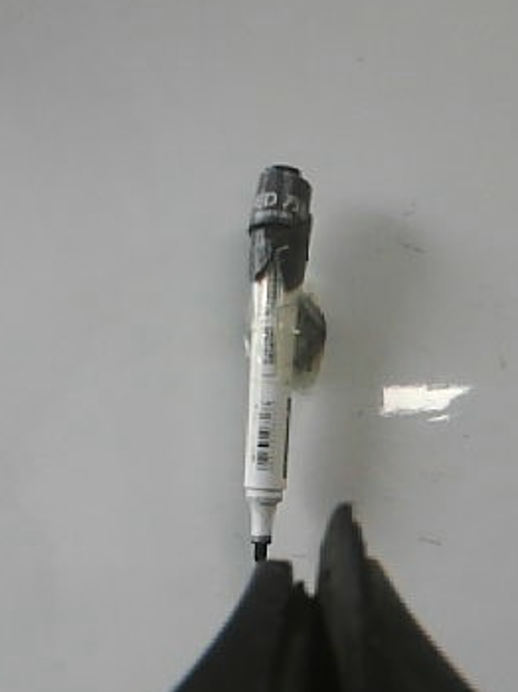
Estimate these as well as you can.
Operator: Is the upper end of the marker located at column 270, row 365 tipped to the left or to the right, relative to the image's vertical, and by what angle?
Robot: 4 deg to the right
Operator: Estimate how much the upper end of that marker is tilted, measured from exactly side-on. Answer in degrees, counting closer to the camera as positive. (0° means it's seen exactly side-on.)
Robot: 7
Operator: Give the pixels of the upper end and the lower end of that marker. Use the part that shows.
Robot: column 283, row 166 and column 257, row 560
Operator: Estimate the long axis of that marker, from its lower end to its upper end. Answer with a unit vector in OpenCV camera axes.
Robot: x=0.07, y=-0.99, z=-0.10
